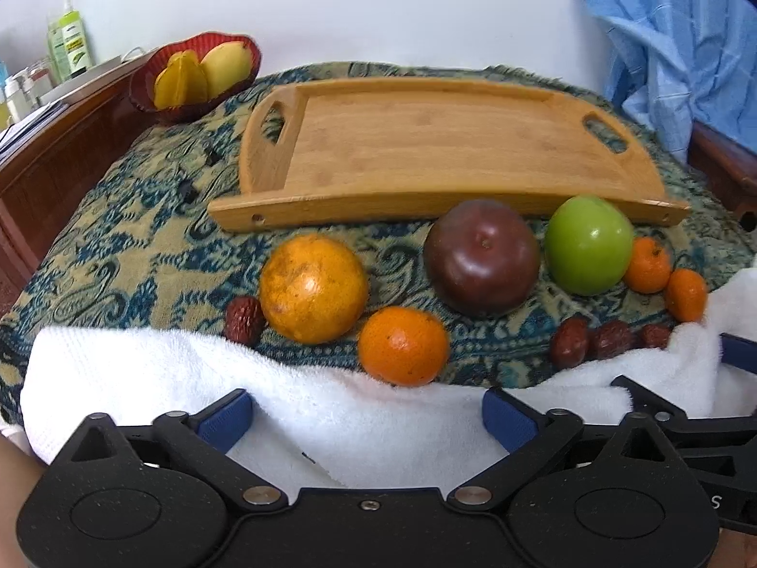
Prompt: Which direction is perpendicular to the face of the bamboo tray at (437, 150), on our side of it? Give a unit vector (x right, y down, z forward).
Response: (-0.01, -0.66, -0.75)

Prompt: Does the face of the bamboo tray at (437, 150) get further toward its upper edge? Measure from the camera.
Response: yes

